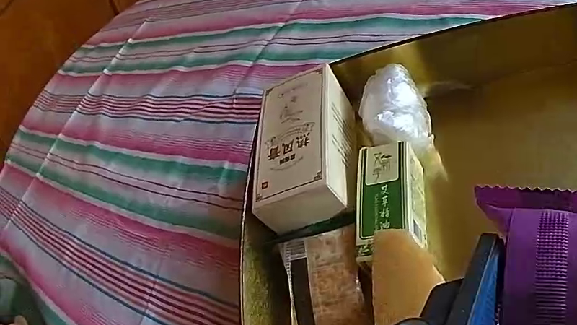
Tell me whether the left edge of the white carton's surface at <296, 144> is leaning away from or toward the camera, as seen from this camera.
Away from the camera
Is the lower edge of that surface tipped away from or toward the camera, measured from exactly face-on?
Toward the camera
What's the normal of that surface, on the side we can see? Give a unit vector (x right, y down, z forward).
[-0.53, -0.54, -0.65]
